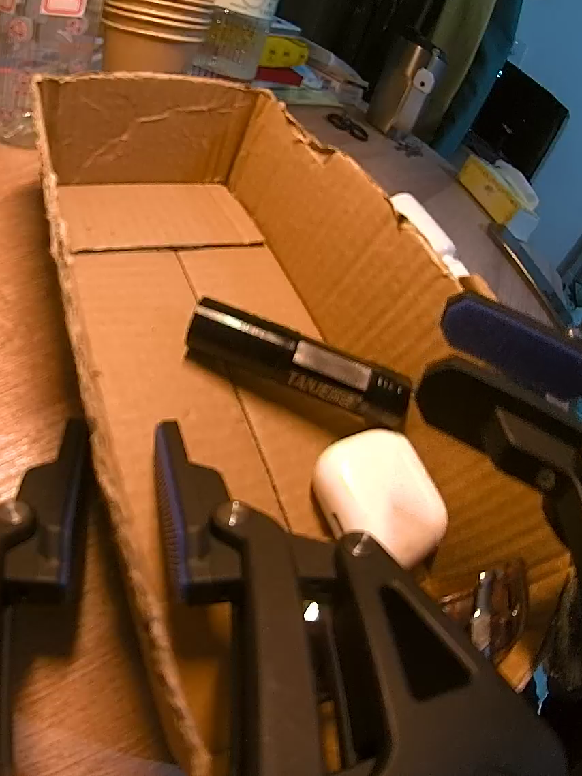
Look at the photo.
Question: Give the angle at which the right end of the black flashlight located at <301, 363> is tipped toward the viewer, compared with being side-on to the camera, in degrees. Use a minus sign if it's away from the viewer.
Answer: -7

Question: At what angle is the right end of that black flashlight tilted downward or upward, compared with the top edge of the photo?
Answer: downward by 23°

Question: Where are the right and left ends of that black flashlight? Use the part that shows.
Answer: <408, 409> and <191, 319>

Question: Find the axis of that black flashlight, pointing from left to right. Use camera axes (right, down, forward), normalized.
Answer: (0.92, 0.38, 0.12)

